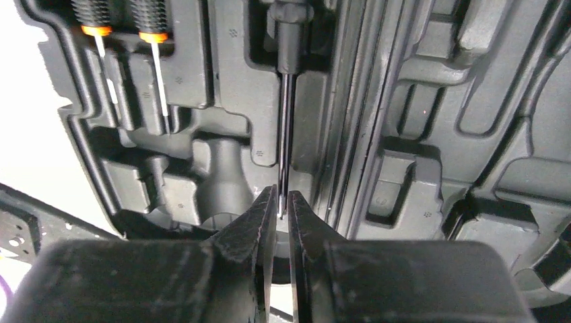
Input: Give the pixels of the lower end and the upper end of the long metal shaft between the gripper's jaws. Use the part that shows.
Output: [281, 218] and [288, 73]
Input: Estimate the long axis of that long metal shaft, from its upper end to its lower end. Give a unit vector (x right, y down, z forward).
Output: [-0.05, 0.88, 0.48]
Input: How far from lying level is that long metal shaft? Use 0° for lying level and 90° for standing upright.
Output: 3°
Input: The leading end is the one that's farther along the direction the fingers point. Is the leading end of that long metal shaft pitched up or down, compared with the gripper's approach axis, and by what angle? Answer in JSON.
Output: {"direction": "up", "degrees": 68}
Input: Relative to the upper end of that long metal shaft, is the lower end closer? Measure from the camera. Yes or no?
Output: No
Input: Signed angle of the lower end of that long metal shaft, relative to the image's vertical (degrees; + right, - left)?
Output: -3
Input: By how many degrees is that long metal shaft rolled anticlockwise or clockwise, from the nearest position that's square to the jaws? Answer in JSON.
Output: {"direction": "clockwise", "degrees": 3}
